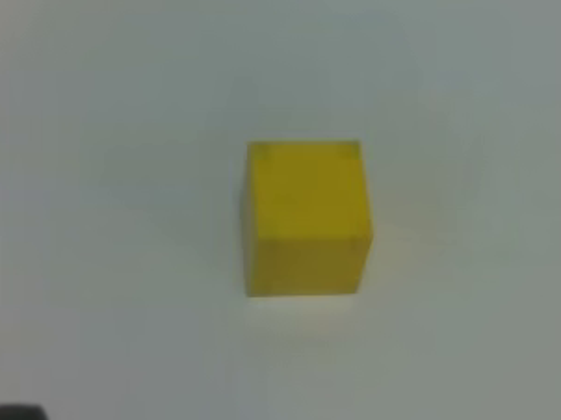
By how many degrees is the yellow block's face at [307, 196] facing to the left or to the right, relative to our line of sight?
6 deg right
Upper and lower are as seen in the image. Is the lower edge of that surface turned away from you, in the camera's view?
no
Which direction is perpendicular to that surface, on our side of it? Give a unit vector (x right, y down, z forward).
[0.06, -0.48, -0.87]
